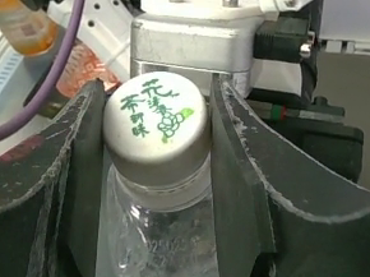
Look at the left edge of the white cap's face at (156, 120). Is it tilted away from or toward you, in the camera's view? away from me
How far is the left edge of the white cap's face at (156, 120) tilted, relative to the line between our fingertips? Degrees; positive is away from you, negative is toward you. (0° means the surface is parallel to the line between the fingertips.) 7
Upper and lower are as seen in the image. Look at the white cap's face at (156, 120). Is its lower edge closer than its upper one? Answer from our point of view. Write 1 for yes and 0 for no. 1
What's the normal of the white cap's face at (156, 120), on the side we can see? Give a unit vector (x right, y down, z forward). [-0.10, -0.50, -0.86]
